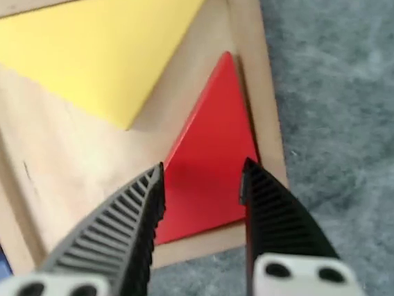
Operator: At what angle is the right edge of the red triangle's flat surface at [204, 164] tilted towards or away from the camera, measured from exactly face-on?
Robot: 7 degrees away.
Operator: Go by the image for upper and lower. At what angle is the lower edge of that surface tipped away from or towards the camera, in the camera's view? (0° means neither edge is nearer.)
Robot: 19 degrees away.
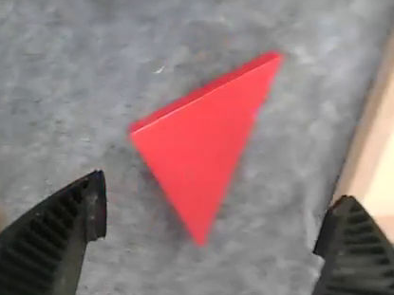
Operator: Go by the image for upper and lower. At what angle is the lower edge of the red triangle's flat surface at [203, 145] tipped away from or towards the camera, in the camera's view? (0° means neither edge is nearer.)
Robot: 27 degrees away.
